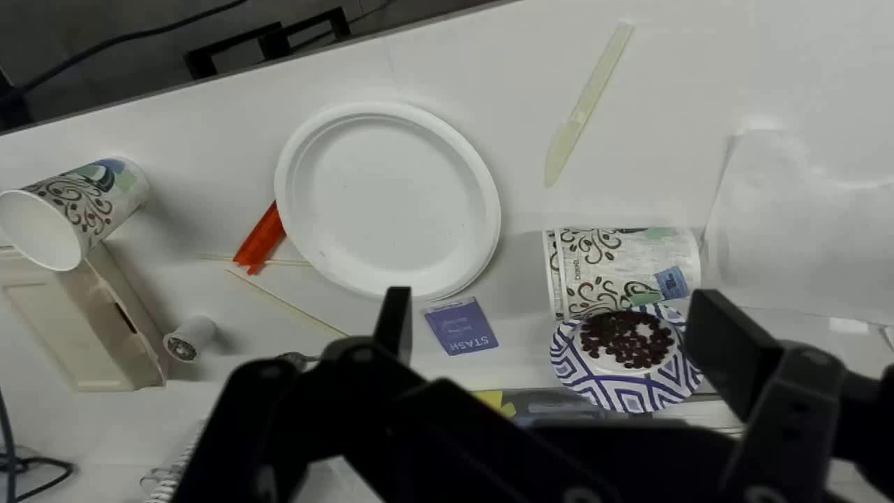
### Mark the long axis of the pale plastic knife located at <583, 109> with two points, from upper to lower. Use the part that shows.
<629, 23> and <542, 185>

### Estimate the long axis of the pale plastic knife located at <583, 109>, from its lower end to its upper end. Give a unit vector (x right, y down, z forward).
x=0.33, y=-0.75, z=-0.57

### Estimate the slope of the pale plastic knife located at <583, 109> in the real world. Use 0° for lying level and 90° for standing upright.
1°.

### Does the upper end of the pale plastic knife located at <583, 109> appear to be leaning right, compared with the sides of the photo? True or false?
True.

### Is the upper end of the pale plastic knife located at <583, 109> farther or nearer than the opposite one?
Nearer.

